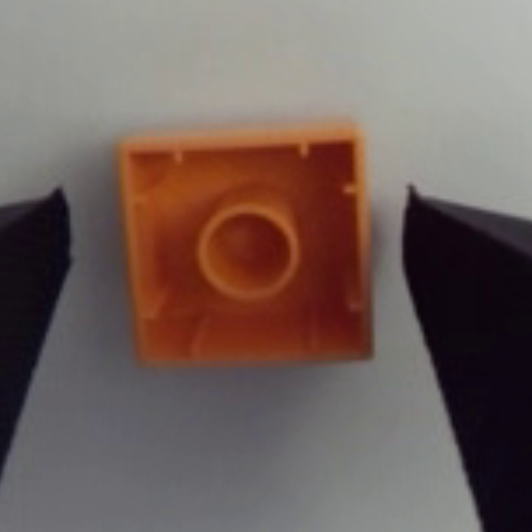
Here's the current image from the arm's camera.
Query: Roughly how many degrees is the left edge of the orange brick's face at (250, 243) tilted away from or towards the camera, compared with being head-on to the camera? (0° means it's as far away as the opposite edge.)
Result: Away from the camera by 4°
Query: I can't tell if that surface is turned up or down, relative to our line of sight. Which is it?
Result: Down
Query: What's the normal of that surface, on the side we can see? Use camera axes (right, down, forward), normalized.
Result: x=-0.05, y=0.29, z=-0.95
